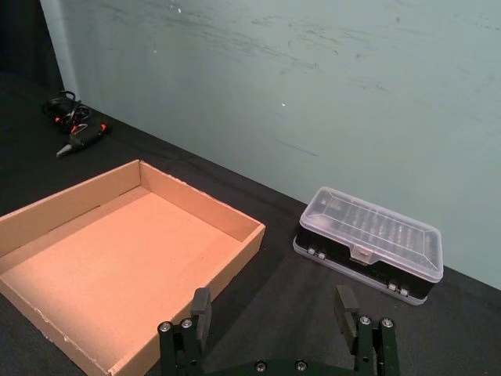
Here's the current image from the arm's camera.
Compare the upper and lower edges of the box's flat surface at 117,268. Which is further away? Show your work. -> Normal (right, down, forward): [0.16, -0.82, -0.55]
Result: upper
